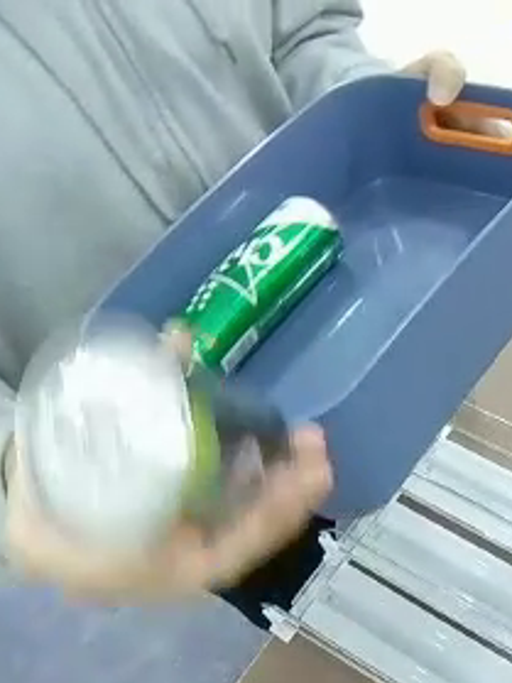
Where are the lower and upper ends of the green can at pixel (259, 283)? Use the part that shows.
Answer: (194, 359) and (326, 209)
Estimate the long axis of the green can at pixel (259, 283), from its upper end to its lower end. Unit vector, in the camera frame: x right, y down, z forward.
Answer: (-0.62, 0.75, -0.23)
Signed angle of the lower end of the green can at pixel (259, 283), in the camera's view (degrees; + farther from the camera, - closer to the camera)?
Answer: -16
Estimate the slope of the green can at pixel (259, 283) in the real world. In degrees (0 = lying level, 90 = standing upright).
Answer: 6 degrees
